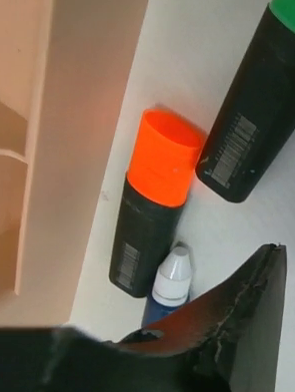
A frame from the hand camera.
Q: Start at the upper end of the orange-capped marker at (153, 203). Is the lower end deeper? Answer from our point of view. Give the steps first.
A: Ends: lower (130, 295); upper (176, 113)
Axis, upper to lower (right, down, forward): [-0.16, 0.72, 0.67]
Result: Yes
